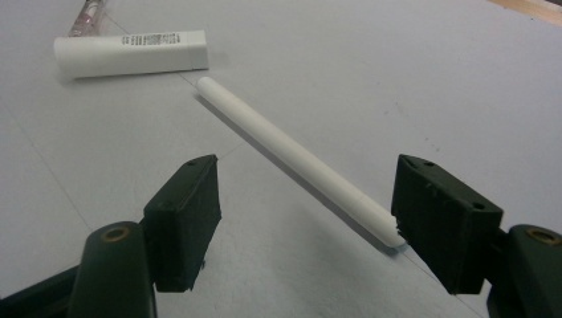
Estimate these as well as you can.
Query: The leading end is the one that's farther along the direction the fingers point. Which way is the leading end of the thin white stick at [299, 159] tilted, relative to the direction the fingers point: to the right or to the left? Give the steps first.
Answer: Ends: left [198, 81]; right [404, 241]
Axis, right to left (right, down, forward): (-0.72, -0.58, 0.38)
Fingers: (-0.01, -0.31, 0.95)
Result: To the left.
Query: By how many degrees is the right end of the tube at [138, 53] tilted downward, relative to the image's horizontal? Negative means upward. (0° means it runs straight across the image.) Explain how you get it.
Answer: Ends: right [207, 48]; left [56, 60]
Result: -5
